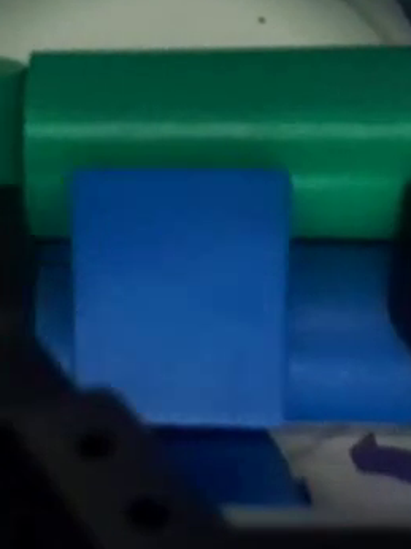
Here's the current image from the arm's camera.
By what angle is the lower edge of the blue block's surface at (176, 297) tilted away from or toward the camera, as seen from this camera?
away by 9 degrees

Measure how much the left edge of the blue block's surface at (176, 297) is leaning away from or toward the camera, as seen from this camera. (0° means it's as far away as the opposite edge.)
toward by 7 degrees

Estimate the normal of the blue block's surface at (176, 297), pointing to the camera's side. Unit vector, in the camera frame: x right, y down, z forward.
(0.14, 0.14, -0.98)

